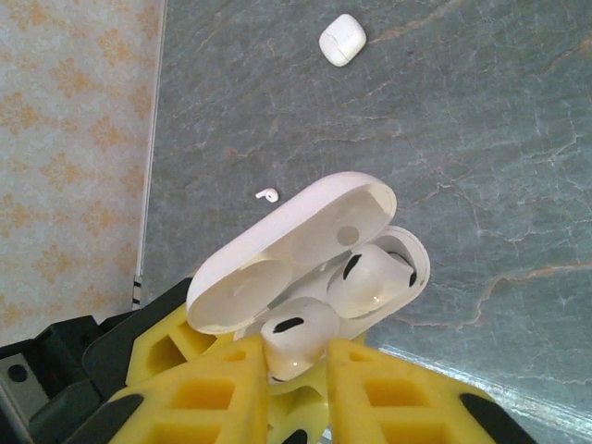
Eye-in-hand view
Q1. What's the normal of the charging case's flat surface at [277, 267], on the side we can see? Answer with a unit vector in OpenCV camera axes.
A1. [0.32, 0.60, -0.74]

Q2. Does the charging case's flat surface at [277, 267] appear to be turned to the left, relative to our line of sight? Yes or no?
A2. no

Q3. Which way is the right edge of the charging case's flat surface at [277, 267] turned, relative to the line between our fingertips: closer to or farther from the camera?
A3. farther from the camera

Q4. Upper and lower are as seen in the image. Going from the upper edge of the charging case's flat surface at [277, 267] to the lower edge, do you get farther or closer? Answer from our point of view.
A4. farther

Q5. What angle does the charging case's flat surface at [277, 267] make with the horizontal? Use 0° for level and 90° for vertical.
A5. 65°

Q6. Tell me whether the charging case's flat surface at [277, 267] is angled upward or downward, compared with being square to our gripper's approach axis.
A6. downward

